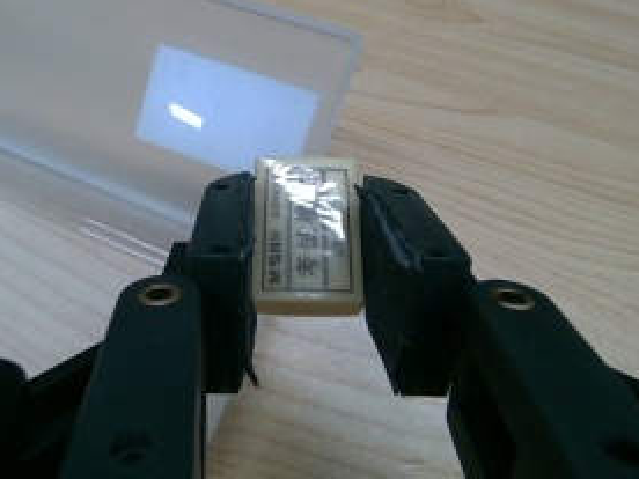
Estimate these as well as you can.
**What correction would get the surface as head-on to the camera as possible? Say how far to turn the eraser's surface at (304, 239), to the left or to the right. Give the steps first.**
Normal (right, down, forward): [0.13, -0.38, -0.92]
Result: turn it 7 degrees to the left

